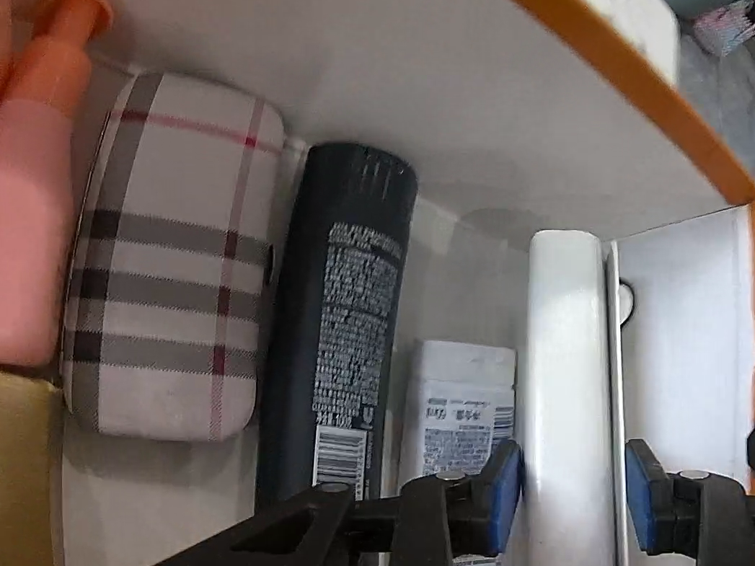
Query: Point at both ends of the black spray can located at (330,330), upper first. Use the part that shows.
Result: (363,144) and (318,517)
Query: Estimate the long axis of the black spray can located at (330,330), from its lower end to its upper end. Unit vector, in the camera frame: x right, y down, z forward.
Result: x=0.12, y=-0.94, z=0.31
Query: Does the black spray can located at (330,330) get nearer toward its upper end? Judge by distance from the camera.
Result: No.
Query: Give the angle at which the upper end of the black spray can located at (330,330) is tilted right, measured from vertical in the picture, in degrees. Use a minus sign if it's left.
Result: 7
